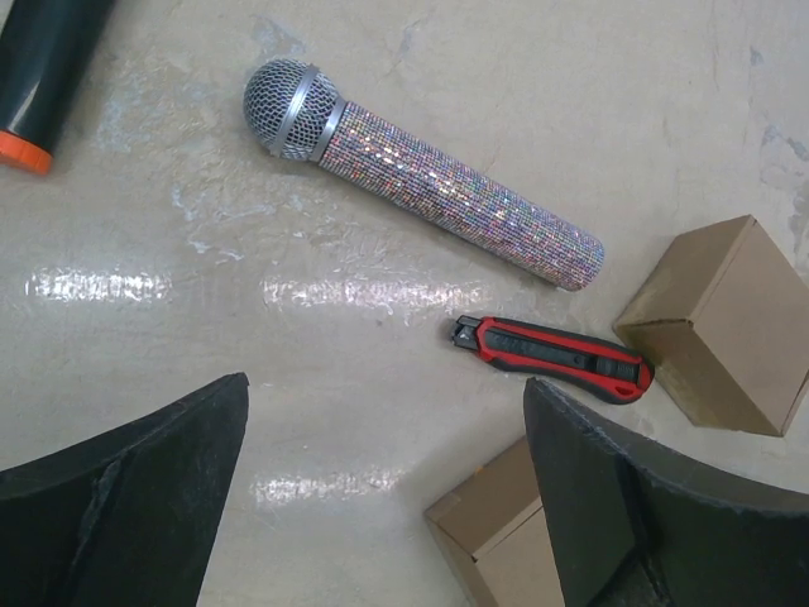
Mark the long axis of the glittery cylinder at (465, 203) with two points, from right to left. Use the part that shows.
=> (594, 276) and (334, 131)
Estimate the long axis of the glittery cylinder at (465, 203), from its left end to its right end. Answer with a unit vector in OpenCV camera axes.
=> (0.87, 0.40, 0.29)
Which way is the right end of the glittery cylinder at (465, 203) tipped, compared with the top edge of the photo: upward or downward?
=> Down.
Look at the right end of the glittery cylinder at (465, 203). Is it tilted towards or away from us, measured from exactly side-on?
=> Away.
